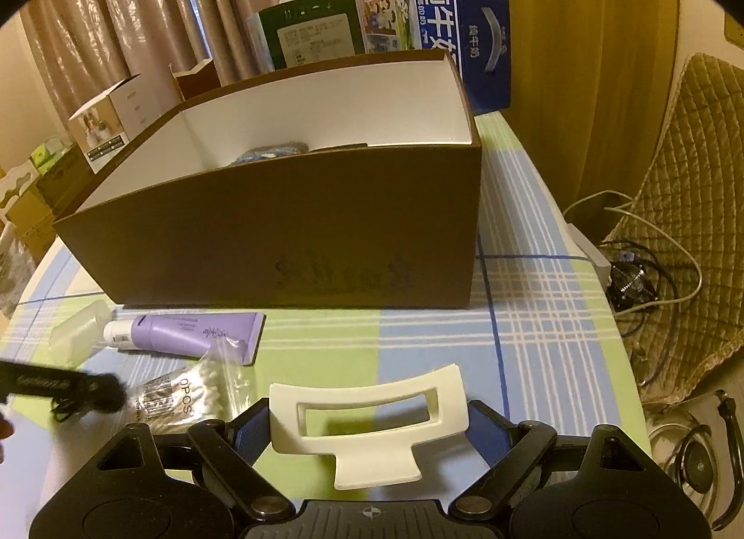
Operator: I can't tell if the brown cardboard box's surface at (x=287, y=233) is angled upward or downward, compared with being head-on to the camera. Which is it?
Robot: down
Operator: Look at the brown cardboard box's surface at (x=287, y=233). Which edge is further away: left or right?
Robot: left
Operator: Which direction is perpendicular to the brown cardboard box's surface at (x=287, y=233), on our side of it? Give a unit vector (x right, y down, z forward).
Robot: [-0.13, 0.73, -0.67]
